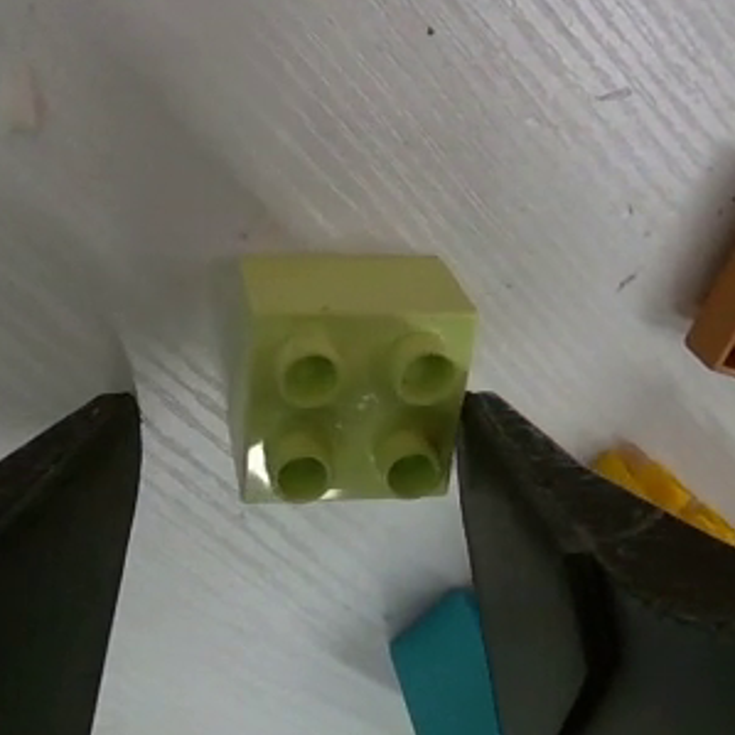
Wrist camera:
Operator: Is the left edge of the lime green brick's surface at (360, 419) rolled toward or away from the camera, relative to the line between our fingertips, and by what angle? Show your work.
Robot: Normal (right, down, forward): (0.20, 0.47, -0.86)
Line between the fingertips: (1.00, -0.01, 0.04)
Result: 9° toward
